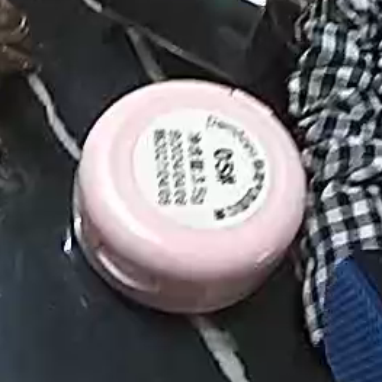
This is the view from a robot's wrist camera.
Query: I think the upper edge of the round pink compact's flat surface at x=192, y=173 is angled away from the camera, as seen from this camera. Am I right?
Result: yes
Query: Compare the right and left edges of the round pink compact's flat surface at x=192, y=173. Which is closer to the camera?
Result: the left edge
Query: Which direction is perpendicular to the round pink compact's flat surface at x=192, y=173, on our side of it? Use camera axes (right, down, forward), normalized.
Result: (0.19, -0.48, -0.86)
